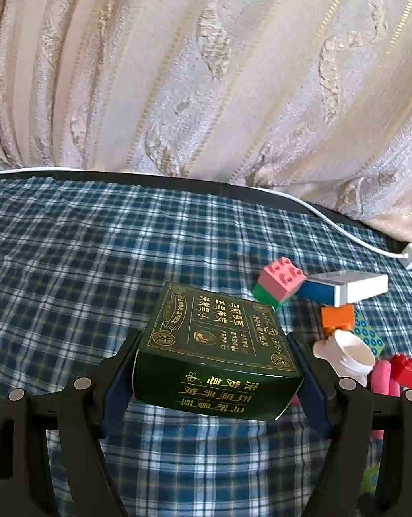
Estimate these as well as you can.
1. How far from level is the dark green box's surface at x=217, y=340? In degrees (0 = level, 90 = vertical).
27°
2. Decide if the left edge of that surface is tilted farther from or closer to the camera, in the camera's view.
Closer to the camera
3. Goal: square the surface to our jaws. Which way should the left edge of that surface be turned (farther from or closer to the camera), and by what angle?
Turn it farther from the camera by 12°
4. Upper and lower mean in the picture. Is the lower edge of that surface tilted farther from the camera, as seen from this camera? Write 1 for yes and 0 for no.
0
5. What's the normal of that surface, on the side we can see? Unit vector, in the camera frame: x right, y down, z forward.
[0.21, -0.93, -0.30]
